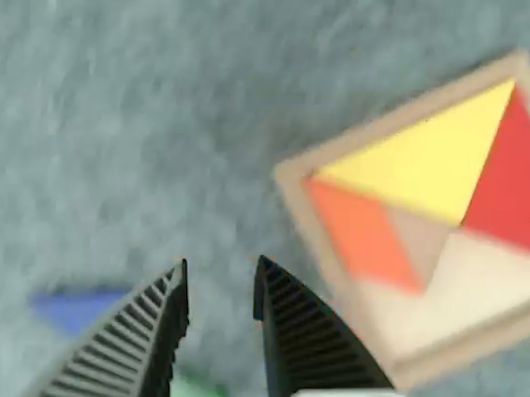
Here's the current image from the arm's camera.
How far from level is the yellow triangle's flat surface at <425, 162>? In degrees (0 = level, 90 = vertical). 1°.
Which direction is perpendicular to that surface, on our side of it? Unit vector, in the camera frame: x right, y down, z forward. [0.06, 0.00, -1.00]
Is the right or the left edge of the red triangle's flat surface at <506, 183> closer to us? Left.
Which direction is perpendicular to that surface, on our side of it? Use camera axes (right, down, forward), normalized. [0.07, 0.01, -1.00]
